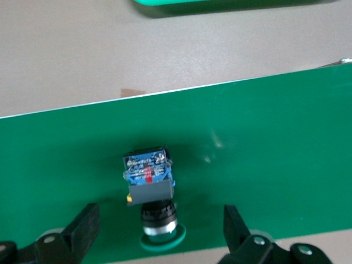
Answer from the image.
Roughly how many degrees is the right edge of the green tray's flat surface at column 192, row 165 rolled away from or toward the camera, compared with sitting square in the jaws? 1° toward the camera
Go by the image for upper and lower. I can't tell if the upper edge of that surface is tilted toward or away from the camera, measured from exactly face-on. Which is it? Toward the camera
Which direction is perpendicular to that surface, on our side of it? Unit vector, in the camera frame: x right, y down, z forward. (-0.01, 0.11, -0.99)
